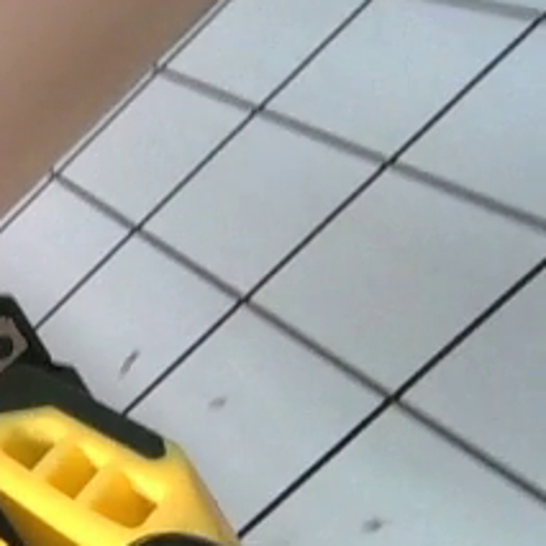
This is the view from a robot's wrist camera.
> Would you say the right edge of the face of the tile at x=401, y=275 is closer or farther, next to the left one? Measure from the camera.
Closer
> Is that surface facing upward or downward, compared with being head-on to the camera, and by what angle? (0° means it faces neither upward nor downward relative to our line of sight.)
Up by 36°
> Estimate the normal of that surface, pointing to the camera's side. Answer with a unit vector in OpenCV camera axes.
[-0.41, -0.56, -0.72]
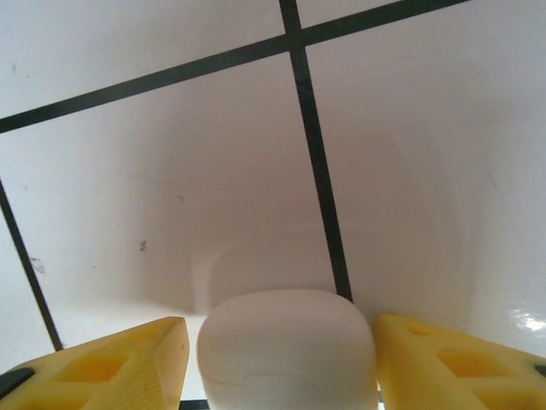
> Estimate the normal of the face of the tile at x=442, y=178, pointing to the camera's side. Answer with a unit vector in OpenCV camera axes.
[-0.18, 0.21, -0.96]
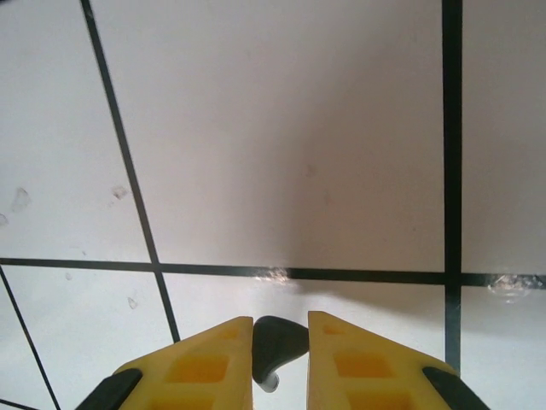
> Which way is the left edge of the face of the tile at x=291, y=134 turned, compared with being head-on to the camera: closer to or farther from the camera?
Farther
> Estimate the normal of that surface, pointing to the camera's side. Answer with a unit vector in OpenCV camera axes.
[-0.35, 0.30, -0.89]
